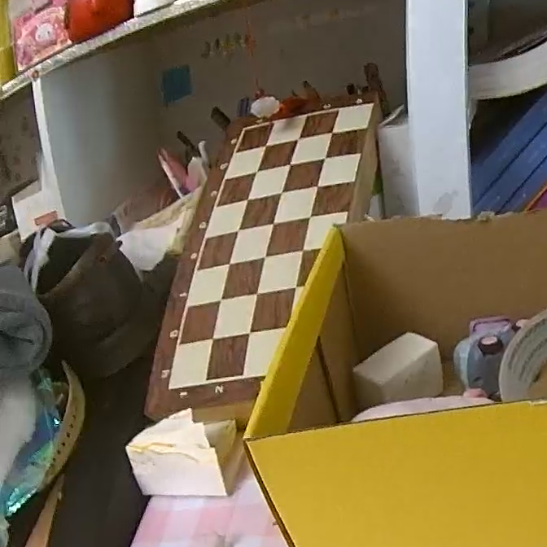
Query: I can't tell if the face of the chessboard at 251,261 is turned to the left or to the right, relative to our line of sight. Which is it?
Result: Left.
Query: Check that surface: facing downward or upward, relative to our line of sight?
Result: Up.
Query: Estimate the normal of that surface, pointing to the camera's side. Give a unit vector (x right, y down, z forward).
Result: (-0.38, -0.57, -0.73)
